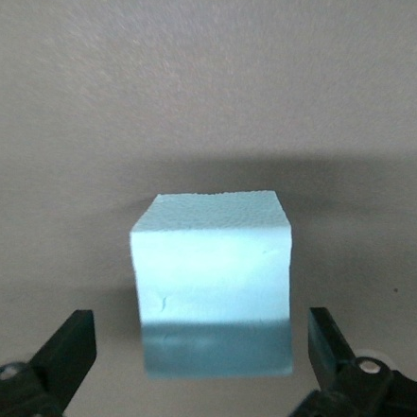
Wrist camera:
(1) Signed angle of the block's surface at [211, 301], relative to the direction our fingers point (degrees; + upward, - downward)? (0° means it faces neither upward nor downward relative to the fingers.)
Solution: -6
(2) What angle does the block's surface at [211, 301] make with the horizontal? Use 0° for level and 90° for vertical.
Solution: 1°
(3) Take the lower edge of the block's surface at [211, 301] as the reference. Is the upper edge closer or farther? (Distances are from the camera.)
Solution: closer
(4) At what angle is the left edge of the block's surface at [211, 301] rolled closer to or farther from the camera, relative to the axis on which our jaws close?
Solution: 0°
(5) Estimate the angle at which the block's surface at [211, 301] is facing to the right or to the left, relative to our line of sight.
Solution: 3° left
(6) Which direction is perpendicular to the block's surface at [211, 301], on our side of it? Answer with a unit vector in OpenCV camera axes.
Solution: (-0.05, 0.22, -0.97)
